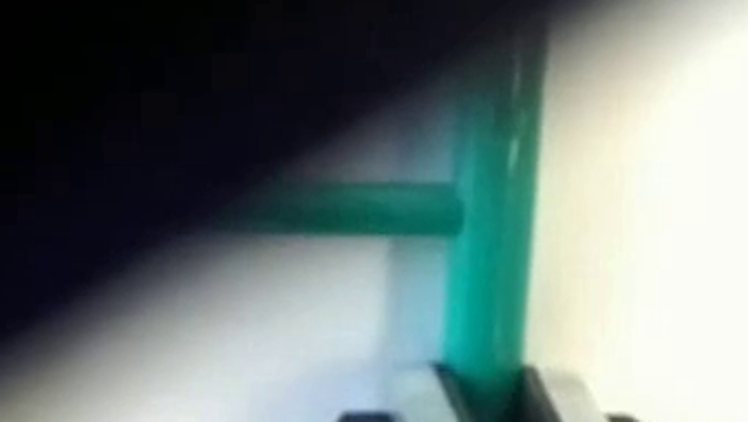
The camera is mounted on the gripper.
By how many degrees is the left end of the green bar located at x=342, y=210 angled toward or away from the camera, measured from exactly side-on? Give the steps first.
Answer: Ends: left x=223, y=212; right x=462, y=207
Axis, right to left (right, down, forward): [-1.00, 0.02, -0.09]
Result: 4 degrees toward
